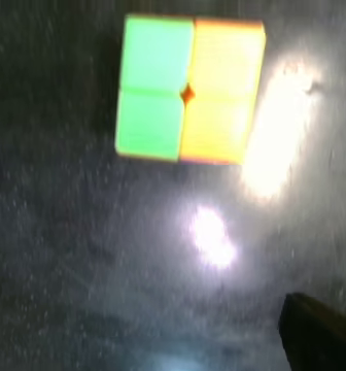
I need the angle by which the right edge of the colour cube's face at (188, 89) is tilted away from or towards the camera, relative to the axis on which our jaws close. towards by 5 degrees
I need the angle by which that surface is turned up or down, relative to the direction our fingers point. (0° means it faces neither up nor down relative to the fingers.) up by 13 degrees
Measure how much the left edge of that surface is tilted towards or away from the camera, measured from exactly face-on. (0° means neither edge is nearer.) towards by 5 degrees
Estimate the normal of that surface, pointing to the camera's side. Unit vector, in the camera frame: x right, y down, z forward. x=0.03, y=0.25, z=-0.97
